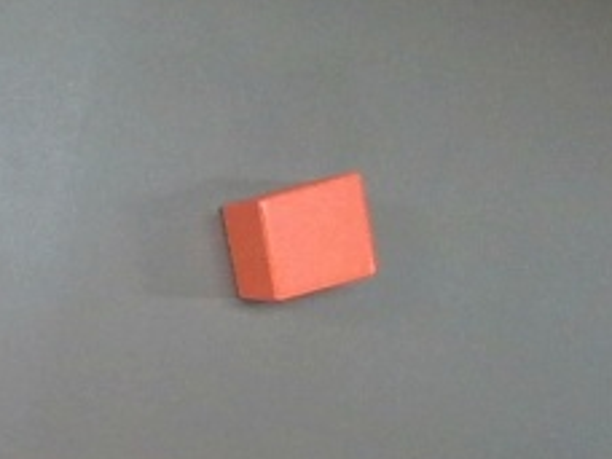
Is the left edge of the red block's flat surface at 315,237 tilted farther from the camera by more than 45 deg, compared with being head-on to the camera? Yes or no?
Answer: no
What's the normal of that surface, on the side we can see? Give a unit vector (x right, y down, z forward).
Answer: x=0.40, y=0.02, z=-0.92
